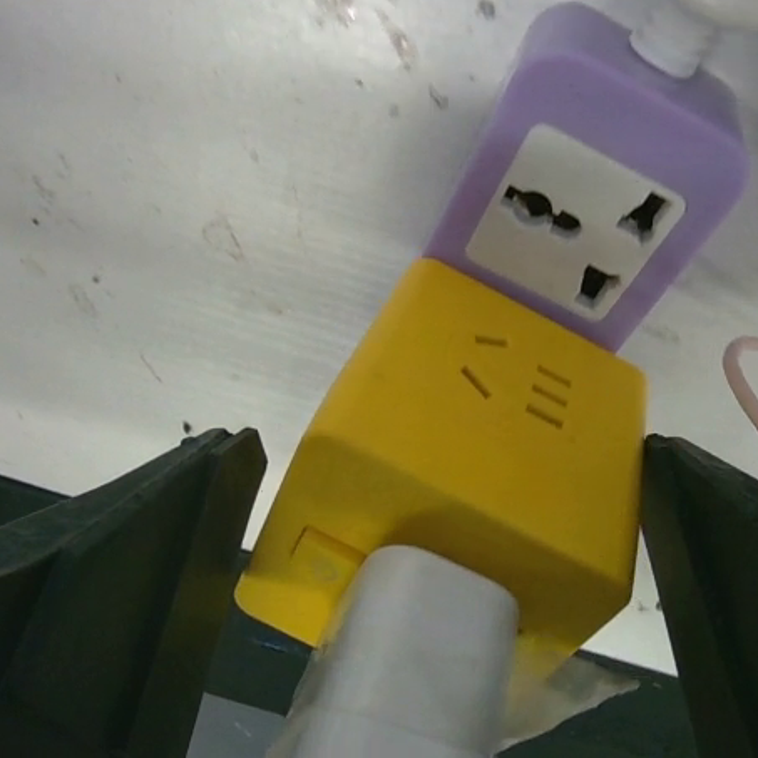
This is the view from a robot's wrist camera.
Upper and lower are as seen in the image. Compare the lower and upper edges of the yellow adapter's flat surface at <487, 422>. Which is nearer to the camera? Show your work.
Normal (right, down, forward): (0.31, -0.62, -0.72)
Result: lower
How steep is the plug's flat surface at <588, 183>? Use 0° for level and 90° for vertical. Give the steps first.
Normal (right, down, forward): (-0.27, 0.60, -0.76)
Up: (-0.26, 0.63, -0.73)
Result: 3 deg
